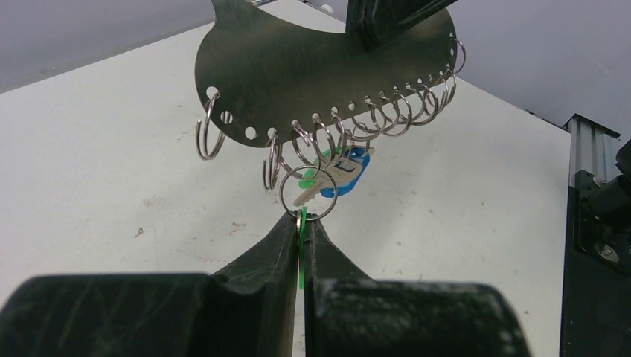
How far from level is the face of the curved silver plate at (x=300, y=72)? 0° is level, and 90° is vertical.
52°
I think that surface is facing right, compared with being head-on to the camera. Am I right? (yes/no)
Yes
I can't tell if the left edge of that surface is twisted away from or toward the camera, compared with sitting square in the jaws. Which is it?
Toward
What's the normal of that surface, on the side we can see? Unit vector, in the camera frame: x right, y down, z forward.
[0.58, 0.14, -0.80]
